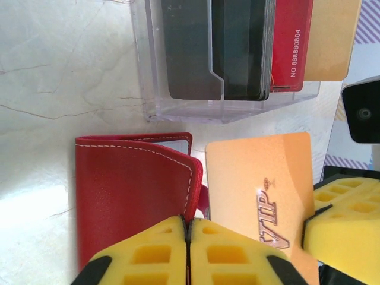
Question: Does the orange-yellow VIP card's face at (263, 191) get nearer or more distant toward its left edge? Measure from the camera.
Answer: Nearer

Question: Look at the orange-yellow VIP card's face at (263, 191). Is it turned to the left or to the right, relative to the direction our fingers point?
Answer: Right

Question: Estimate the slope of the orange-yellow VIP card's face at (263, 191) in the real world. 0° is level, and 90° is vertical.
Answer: 29°

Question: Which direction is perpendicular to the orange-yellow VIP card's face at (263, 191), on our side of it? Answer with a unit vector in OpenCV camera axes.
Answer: x=0.36, y=0.03, z=-0.93

